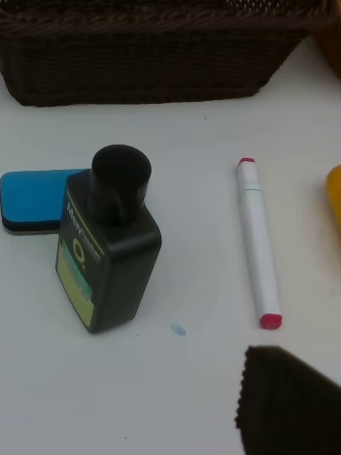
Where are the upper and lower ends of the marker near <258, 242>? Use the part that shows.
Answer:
<245, 158> and <271, 329>
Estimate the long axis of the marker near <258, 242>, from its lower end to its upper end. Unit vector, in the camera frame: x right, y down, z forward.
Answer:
x=-0.03, y=-0.80, z=0.60
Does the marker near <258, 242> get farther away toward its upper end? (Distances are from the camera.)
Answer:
yes
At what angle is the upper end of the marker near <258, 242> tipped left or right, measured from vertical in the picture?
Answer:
9° left
